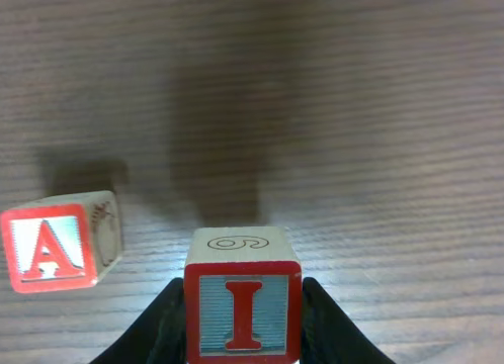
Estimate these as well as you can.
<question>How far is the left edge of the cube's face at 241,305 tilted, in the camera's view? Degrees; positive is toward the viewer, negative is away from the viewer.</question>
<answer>0</answer>
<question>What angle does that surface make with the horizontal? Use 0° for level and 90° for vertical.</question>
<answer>3°</answer>
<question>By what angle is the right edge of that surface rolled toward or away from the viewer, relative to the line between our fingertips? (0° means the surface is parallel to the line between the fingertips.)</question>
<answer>0°</answer>
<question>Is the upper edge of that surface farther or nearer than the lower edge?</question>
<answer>Nearer</answer>
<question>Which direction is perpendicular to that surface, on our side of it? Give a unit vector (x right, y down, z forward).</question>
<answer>x=0.04, y=0.09, z=-1.00</answer>
